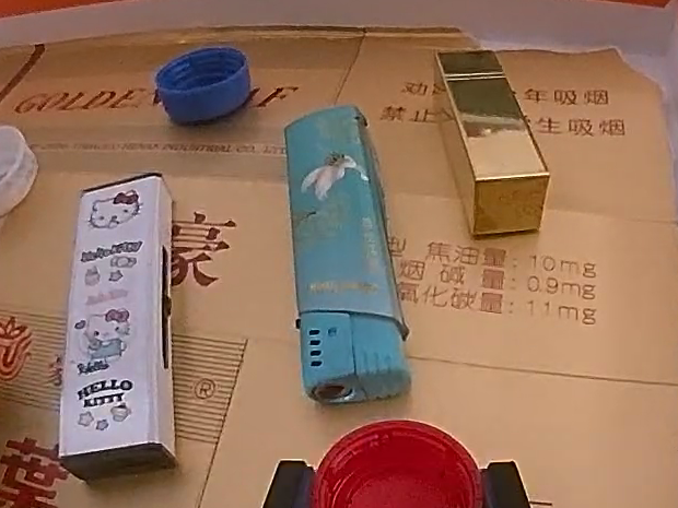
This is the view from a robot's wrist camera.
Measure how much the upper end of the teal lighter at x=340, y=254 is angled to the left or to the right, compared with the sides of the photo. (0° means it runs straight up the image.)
left by 6°
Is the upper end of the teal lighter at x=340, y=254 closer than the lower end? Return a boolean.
false
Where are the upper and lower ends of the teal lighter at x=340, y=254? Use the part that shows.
x=326, y=107 and x=356, y=401
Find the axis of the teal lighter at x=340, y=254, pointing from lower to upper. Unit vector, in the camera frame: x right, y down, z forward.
x=-0.08, y=-0.79, z=0.60
